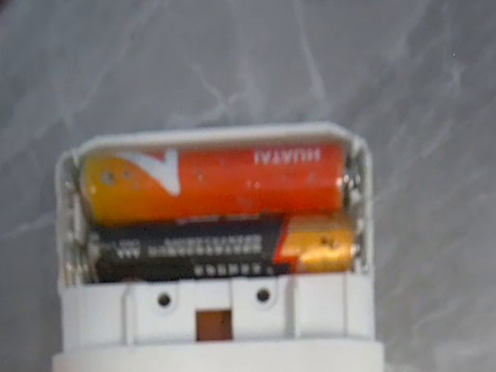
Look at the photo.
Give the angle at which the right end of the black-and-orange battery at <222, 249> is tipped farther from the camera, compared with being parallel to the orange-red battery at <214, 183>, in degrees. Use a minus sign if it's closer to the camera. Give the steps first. Ends: right <355, 240>; left <89, 258>
Axis, left to right (right, down, forward): x=1.00, y=-0.06, z=0.00
Other ends: right <347, 178>; left <81, 188>
Other axis, left to right: x=1.00, y=-0.02, z=-0.03
Result: 1
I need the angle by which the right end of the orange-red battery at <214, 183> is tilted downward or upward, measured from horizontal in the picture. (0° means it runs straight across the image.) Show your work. Ends: right <347, 178>; left <81, 188>
Result: 2° up
